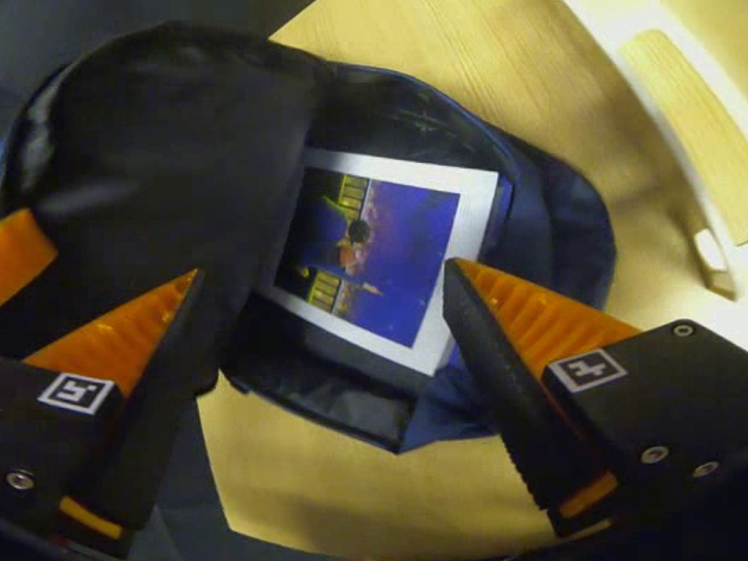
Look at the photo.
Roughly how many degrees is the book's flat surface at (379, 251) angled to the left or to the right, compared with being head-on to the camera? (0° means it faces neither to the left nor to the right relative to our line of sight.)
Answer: Left by 34 degrees
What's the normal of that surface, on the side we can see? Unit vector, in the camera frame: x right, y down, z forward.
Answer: x=-0.57, y=0.02, z=-0.82
